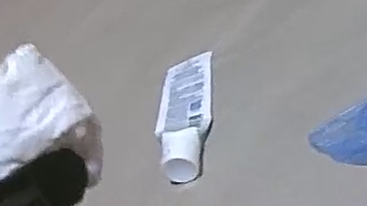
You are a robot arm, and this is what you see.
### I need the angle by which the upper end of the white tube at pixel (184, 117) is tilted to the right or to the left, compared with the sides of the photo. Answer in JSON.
{"direction": "right", "degrees": 7}

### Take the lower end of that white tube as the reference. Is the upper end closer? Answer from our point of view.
no

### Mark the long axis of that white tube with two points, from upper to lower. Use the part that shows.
(194, 49) and (177, 185)

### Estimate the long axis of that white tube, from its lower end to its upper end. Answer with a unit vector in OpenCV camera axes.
x=0.09, y=-0.56, z=0.82

